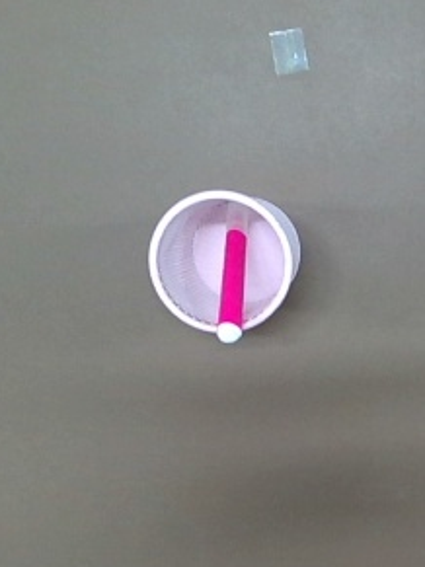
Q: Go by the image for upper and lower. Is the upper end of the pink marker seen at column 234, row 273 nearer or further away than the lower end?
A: Further away.
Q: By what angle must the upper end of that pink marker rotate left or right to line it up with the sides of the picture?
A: Turn it left by 3°.
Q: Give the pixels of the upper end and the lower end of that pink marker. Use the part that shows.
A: column 238, row 203 and column 230, row 342
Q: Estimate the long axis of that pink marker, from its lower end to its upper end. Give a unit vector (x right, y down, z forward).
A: [0.06, -0.67, 0.74]
